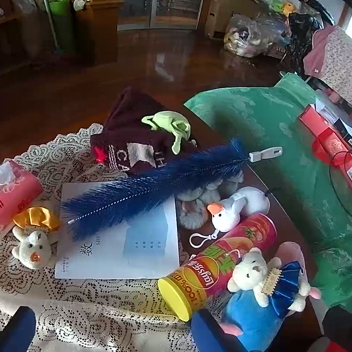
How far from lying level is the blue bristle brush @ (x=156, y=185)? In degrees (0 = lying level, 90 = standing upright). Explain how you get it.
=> Ends: right (x=248, y=151); left (x=66, y=225)
Axis, left to right (right, down, forward): [0.87, -0.35, 0.35]
Up: [0.25, -0.58, -0.77]
Result: 9 deg.
